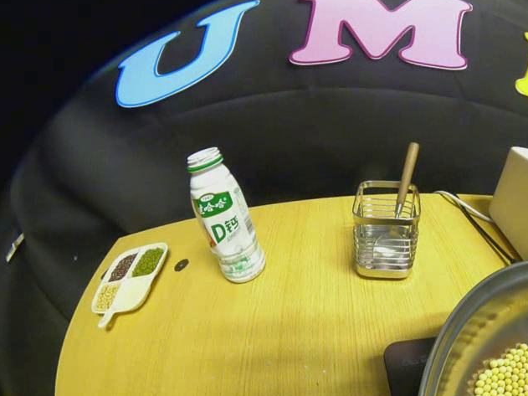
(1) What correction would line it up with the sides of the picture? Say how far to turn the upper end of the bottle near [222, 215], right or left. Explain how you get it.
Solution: Ends: upper [202, 150]; lower [249, 280]
Result: turn it right by 20°
